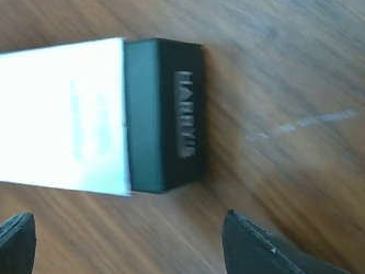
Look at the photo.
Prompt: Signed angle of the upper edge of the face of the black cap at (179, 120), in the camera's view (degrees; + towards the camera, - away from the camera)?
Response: 1

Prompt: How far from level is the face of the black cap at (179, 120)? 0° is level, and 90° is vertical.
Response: 87 degrees

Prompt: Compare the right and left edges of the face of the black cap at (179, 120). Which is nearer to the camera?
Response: Left

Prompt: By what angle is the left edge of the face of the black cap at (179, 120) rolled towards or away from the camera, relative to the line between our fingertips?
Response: 53 degrees towards

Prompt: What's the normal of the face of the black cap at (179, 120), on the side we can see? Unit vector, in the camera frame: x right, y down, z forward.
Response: (0.86, 0.03, -0.51)

